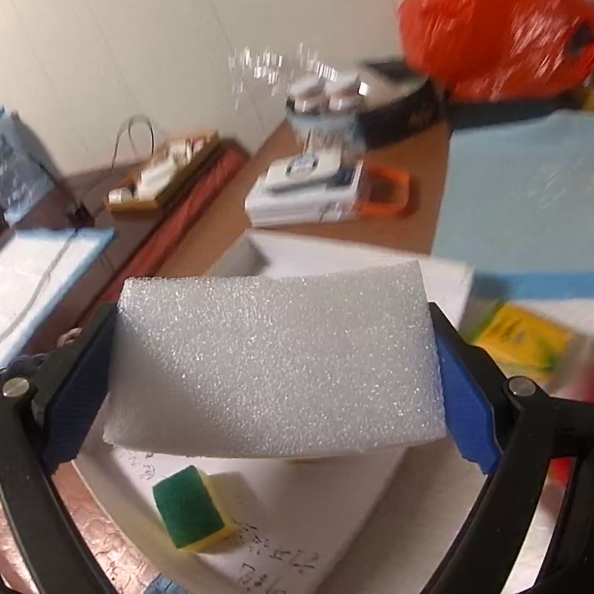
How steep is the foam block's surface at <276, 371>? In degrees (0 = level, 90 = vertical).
28°.

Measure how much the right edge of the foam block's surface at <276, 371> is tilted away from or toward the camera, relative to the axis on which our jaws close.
5° toward.

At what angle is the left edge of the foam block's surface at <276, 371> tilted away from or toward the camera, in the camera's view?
4° away.

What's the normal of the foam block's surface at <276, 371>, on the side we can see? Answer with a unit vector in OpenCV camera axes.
[-0.03, -0.32, -0.95]

